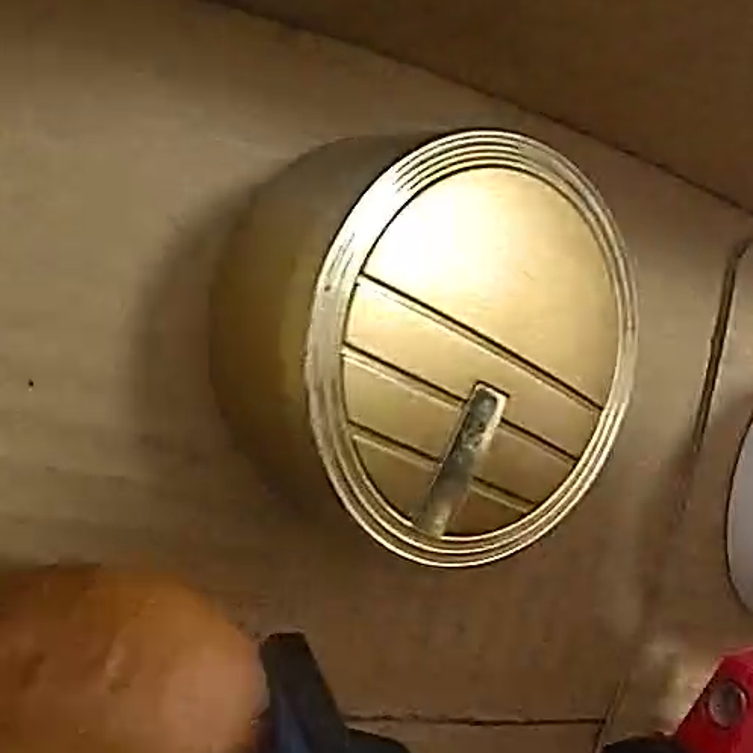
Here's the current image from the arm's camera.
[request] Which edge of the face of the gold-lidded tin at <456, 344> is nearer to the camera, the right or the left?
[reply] the left edge
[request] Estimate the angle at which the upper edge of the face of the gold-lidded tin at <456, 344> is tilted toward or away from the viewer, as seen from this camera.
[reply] toward the viewer by 9°
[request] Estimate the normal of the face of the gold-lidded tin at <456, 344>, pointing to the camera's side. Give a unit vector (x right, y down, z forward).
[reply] (0.55, 0.15, -0.82)
